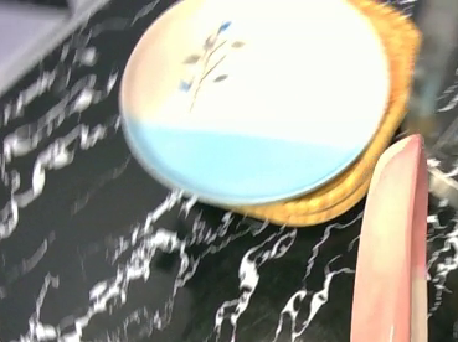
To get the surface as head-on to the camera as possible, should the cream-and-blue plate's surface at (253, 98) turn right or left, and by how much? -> turn it right by 20 degrees
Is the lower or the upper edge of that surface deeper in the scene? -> the upper edge
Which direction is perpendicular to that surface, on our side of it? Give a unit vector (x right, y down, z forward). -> [-0.33, -0.48, -0.81]
